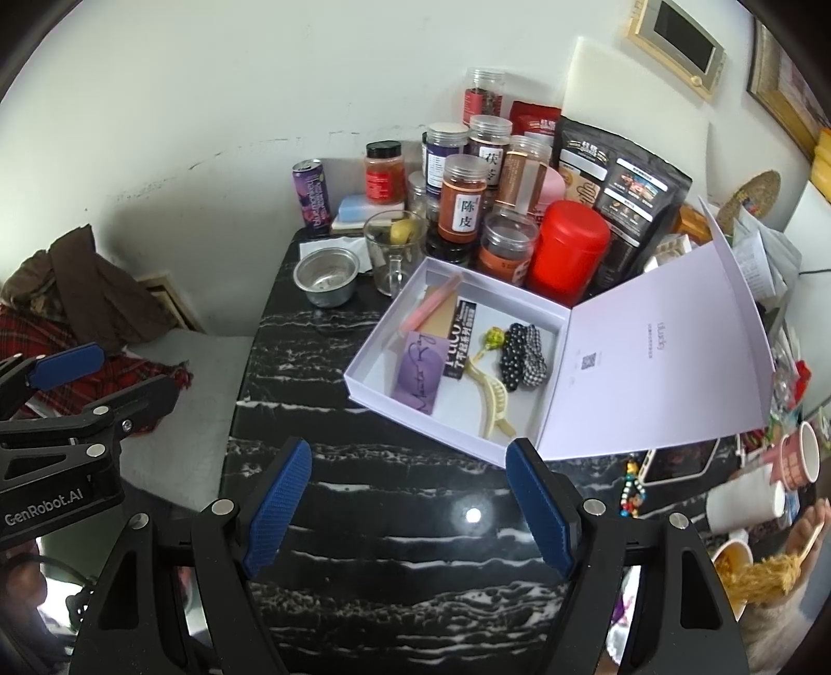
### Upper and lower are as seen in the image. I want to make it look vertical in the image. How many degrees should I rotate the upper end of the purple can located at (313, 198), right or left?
turn it right by 10°

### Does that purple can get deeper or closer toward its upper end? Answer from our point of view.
closer

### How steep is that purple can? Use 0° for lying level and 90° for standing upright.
87°

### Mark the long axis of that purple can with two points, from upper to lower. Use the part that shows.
(306, 160) and (320, 237)

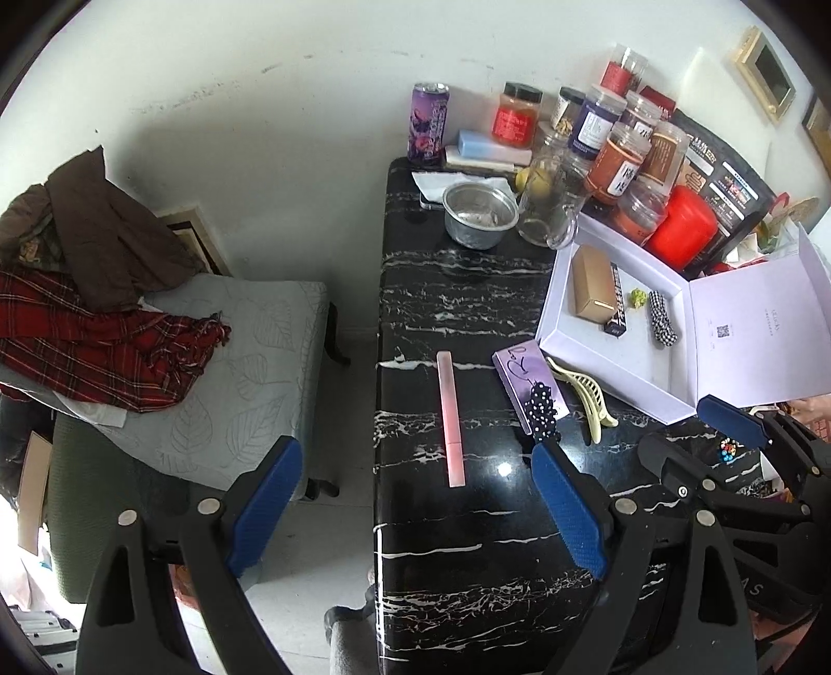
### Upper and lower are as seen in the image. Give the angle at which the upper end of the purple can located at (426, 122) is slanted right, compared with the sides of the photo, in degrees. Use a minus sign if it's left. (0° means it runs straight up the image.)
6

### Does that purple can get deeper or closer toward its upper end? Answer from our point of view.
closer

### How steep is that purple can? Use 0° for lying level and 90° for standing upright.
88°

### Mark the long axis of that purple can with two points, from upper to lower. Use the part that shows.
(431, 82) and (422, 164)

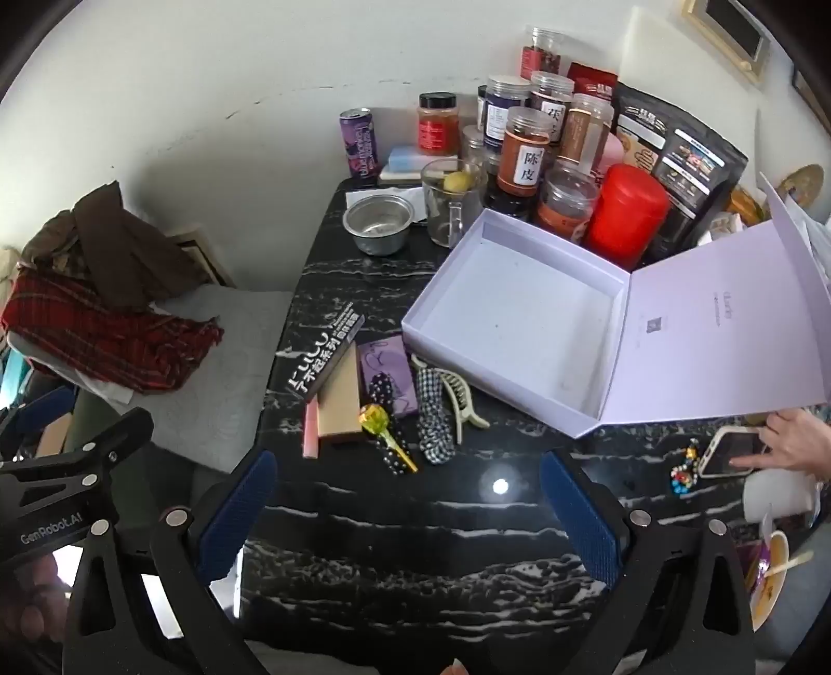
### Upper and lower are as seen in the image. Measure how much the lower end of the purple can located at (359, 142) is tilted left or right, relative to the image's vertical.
right by 9°

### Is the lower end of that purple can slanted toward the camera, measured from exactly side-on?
no

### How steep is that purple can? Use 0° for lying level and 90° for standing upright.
88°

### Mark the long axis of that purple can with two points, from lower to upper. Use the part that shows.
(365, 177) and (353, 108)

